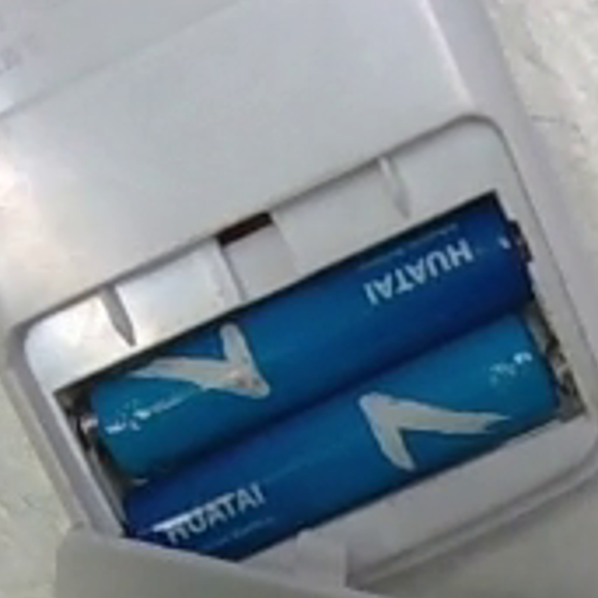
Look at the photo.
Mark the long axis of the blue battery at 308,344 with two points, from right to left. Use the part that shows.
519,244 and 97,444
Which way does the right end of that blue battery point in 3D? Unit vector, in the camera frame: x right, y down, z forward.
(0.89, -0.43, -0.14)
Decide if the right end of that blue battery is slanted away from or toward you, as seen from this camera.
toward
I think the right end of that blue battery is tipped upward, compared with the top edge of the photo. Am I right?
yes
